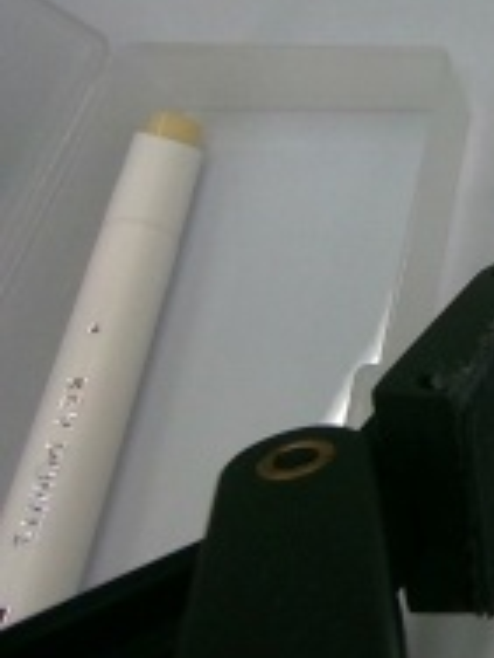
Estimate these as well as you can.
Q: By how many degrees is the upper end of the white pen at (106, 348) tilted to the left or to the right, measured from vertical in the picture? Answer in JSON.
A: {"direction": "right", "degrees": 16}
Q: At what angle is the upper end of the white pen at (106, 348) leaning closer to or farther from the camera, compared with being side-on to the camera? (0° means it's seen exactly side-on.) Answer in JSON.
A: {"direction": "farther", "degrees": 22}
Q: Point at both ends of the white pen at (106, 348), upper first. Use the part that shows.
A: (173, 112) and (25, 622)
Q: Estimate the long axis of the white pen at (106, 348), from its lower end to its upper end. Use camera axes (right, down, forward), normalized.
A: (0.12, -0.92, 0.38)
